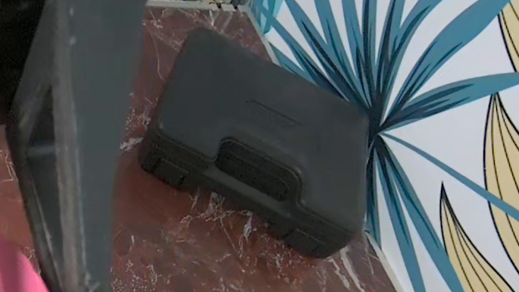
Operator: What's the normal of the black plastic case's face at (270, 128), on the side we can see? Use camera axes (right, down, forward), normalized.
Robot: (0.50, -0.61, -0.62)
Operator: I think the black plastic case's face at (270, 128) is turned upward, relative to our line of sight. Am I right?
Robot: yep
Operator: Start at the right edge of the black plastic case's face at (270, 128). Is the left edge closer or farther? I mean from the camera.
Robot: closer
